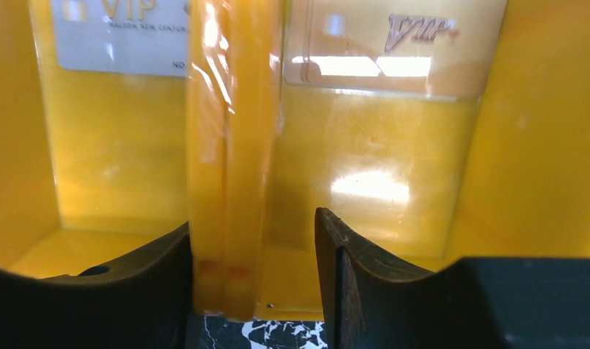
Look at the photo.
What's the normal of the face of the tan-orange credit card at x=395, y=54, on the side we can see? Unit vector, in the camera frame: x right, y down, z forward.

[0.01, 0.32, -0.95]

